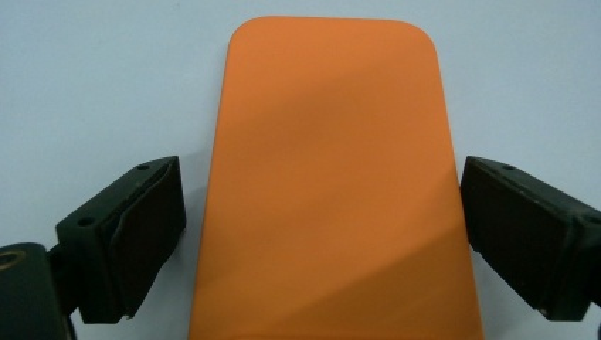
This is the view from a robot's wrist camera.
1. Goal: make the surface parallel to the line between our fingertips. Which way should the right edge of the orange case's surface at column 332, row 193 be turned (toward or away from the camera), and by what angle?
turn it 1 degree toward the camera
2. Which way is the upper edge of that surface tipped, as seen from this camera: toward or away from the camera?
away
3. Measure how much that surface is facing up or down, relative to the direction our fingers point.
38 degrees up
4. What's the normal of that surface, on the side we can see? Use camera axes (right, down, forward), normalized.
x=0.01, y=-0.34, z=-0.94
